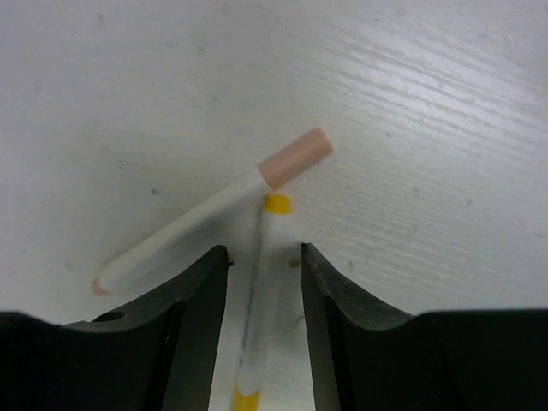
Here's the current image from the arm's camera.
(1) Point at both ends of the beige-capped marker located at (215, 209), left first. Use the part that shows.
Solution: (89, 287) and (328, 139)
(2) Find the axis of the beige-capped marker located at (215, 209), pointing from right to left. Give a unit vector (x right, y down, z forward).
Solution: [-0.85, 0.51, 0.13]
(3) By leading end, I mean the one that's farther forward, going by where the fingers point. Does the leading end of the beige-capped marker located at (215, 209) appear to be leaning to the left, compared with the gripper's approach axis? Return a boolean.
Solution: False
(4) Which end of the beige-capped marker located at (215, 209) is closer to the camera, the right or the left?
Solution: Right
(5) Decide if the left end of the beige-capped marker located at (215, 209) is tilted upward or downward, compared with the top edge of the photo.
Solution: Down
